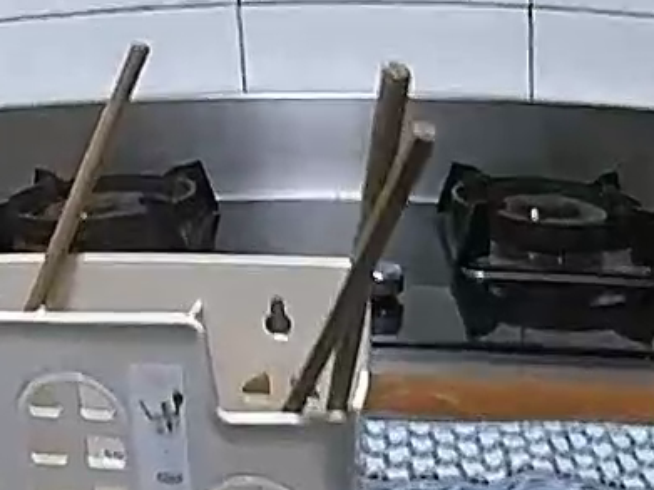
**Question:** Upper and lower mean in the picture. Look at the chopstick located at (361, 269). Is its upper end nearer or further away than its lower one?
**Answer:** Nearer.

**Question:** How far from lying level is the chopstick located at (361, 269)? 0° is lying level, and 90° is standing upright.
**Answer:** 56 degrees.

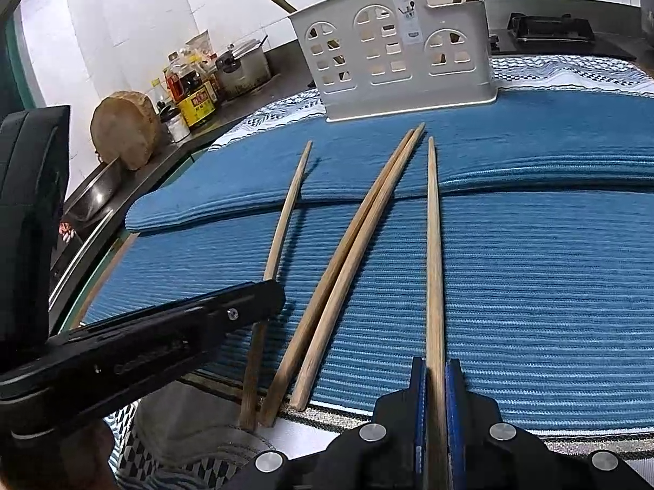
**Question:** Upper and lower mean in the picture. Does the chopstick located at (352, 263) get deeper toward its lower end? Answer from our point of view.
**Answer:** Nope.

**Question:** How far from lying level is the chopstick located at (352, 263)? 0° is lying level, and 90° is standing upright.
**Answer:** 4 degrees.

